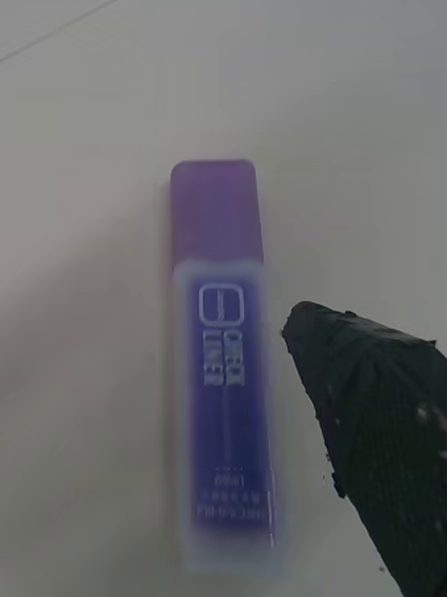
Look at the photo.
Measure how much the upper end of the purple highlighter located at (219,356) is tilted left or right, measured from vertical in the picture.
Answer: 2° left.
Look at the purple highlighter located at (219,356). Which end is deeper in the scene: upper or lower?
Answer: The upper end.
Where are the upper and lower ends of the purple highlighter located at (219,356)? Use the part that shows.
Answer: (211,160) and (227,572)
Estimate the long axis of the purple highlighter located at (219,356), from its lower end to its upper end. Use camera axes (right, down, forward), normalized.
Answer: [-0.04, -0.93, 0.35]
